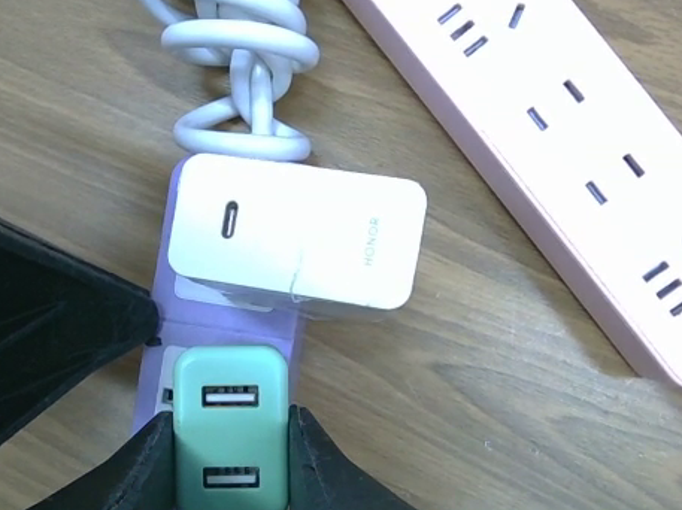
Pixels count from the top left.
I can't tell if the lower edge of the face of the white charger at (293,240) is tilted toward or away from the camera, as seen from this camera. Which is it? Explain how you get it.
Normal (right, down, forward): x=-0.03, y=-0.14, z=-0.99
Result: Toward.
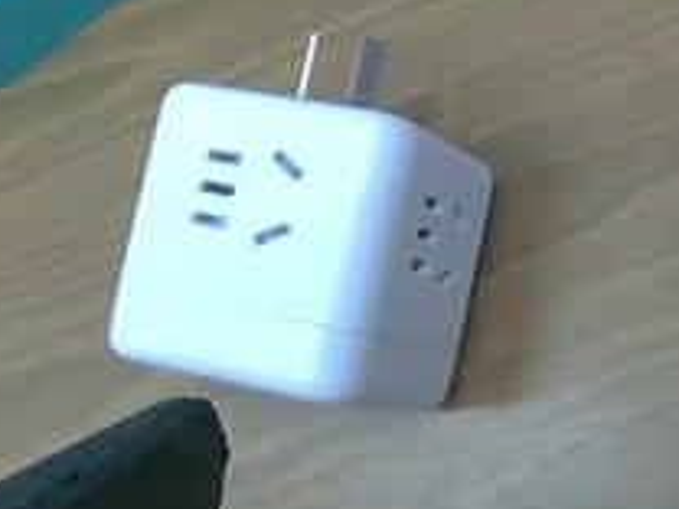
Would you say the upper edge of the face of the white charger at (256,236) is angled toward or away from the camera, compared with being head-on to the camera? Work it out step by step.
Normal (right, down, forward): x=-0.45, y=-0.14, z=-0.88
Result: Away.
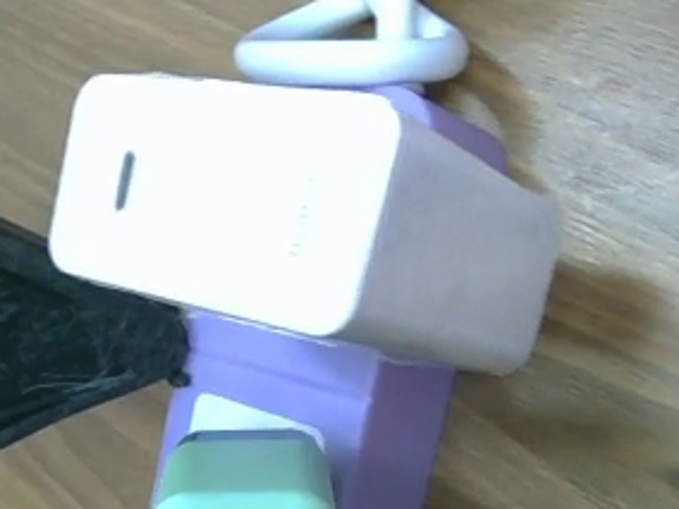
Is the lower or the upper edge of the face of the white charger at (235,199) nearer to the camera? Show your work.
Normal (right, down, forward): x=-0.54, y=-0.18, z=-0.82
Result: Lower.
